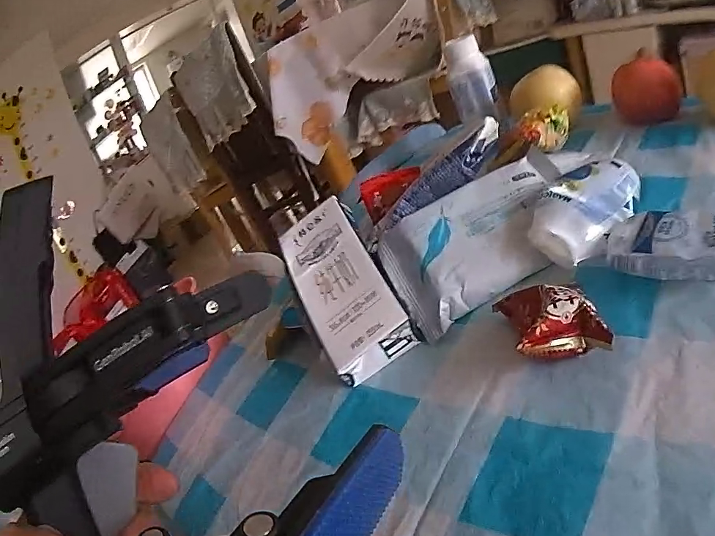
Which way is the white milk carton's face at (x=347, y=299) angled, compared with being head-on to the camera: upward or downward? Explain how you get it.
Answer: Normal (right, down, forward): x=-0.46, y=-0.49, z=-0.74
Result: up
